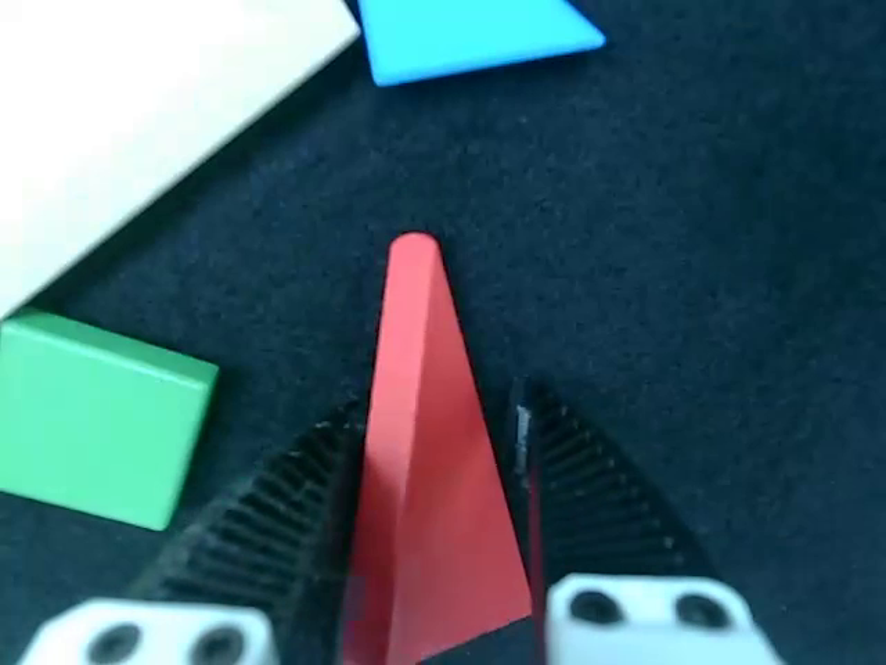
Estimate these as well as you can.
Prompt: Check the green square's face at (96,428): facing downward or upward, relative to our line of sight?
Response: down

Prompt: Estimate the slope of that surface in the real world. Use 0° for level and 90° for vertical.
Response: 3°

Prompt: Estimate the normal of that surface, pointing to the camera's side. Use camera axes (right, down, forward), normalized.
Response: (0.06, 0.38, -0.92)

